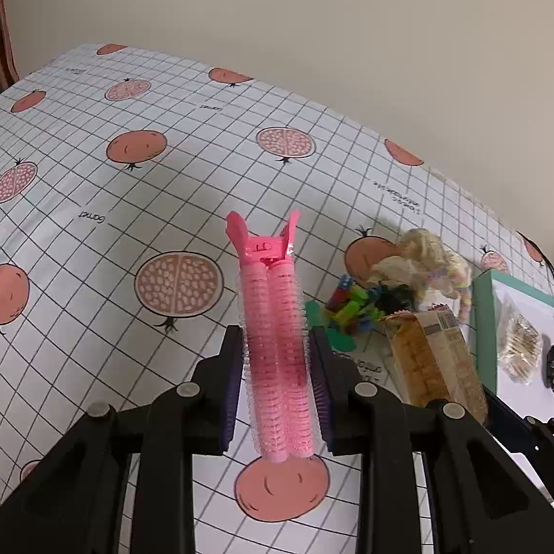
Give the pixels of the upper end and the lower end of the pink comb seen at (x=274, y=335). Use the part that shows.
(x=264, y=208) and (x=285, y=461)
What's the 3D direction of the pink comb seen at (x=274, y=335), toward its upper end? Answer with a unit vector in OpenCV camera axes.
[-0.08, -0.98, 0.18]
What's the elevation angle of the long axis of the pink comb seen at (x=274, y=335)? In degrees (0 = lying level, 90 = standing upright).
13 deg
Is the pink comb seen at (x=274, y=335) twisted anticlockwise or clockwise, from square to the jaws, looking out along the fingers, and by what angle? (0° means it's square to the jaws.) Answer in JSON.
{"direction": "anticlockwise", "degrees": 5}
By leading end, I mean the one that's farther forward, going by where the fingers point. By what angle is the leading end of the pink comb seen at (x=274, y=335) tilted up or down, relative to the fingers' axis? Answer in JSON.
{"direction": "up", "degrees": 61}
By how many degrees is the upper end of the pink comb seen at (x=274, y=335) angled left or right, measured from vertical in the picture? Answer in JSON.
{"direction": "left", "degrees": 5}
